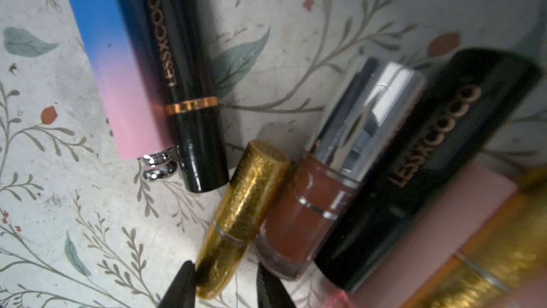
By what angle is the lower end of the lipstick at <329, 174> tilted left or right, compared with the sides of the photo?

30 deg left

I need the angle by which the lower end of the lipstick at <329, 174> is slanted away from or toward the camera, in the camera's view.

12 deg away from the camera

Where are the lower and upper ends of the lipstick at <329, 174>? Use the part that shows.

<272, 273> and <394, 62>

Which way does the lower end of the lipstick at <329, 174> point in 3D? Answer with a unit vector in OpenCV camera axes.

[-0.44, 0.87, 0.21]

